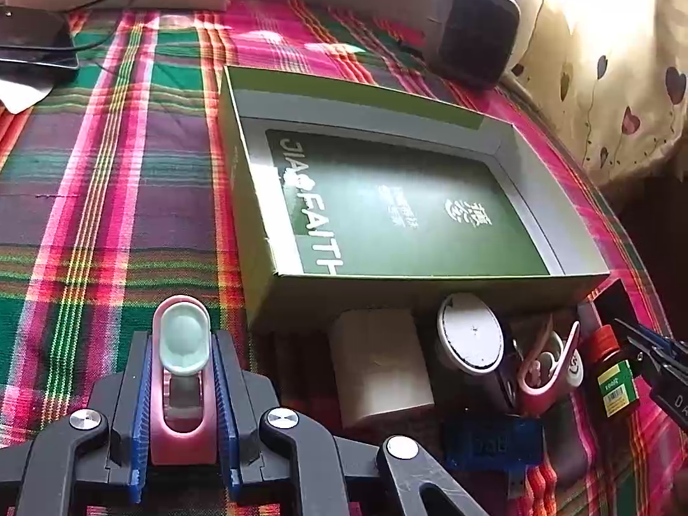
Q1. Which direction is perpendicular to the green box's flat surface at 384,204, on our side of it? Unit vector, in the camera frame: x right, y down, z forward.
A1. x=0.38, y=-0.60, z=-0.71

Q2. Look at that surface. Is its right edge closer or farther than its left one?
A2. farther

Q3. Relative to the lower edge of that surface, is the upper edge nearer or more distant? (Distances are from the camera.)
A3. more distant

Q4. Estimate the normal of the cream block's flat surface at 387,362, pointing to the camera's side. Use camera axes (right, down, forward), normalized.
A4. x=0.36, y=-0.61, z=-0.71

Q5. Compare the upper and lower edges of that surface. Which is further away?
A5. the upper edge

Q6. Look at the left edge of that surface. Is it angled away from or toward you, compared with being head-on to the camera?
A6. toward me

